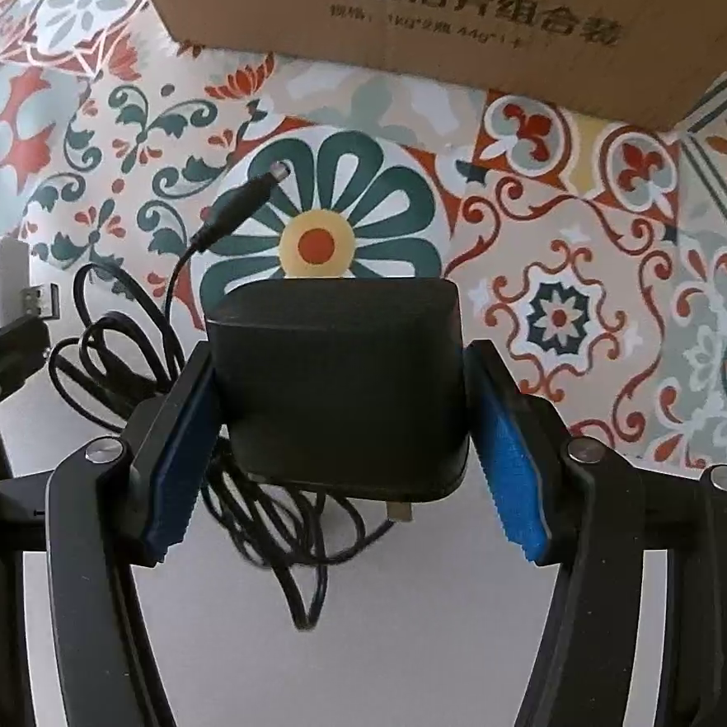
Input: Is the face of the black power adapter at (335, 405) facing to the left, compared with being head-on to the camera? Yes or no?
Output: yes
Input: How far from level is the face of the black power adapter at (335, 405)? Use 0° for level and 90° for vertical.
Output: 30°
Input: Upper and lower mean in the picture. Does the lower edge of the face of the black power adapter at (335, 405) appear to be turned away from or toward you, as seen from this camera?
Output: away
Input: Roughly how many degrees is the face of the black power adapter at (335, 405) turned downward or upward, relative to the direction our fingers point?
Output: 7° up
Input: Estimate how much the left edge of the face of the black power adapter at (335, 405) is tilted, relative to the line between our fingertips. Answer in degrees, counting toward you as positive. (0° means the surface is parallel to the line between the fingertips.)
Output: -14
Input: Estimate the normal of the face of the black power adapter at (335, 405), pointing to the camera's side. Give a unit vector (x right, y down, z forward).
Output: [-0.21, 0.39, -0.89]
